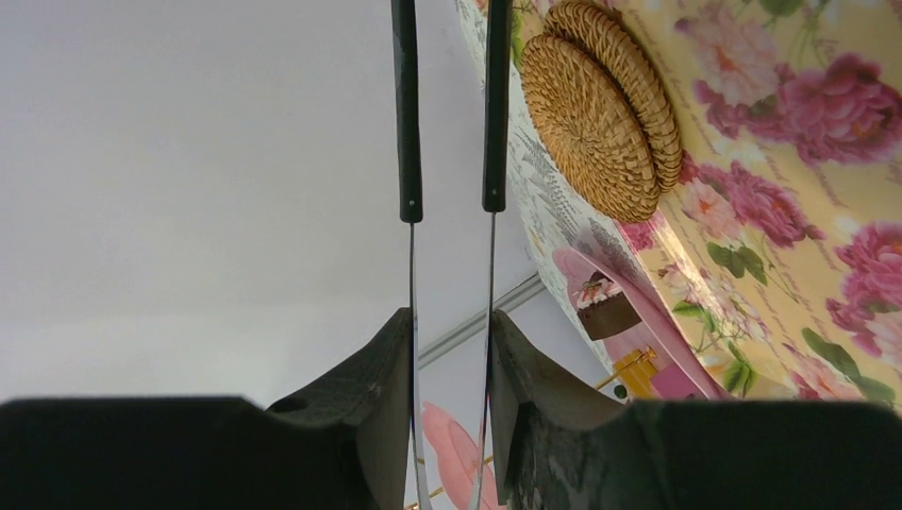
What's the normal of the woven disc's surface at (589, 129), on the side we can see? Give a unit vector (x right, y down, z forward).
(-0.84, 0.54, -0.04)
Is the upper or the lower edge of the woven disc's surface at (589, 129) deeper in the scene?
The lower edge.
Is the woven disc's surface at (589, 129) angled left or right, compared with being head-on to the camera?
Left.
